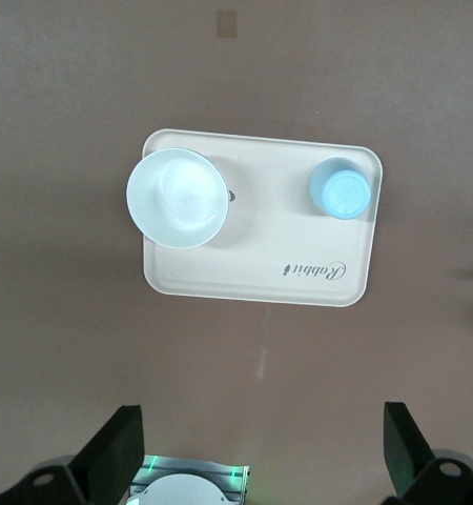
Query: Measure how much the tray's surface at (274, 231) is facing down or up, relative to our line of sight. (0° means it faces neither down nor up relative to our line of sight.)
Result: down by 13°
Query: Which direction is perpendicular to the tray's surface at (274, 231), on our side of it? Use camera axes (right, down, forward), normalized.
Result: [-0.10, 0.27, -0.96]
